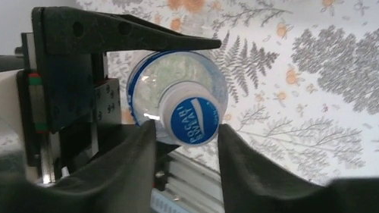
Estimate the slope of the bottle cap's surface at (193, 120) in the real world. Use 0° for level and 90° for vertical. 52 deg
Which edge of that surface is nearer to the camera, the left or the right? the left edge
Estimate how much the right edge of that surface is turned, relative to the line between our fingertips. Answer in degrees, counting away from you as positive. 10
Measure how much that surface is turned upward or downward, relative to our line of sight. 18 deg downward
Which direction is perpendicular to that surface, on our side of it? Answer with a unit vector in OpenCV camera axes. [0.17, 0.25, -0.95]
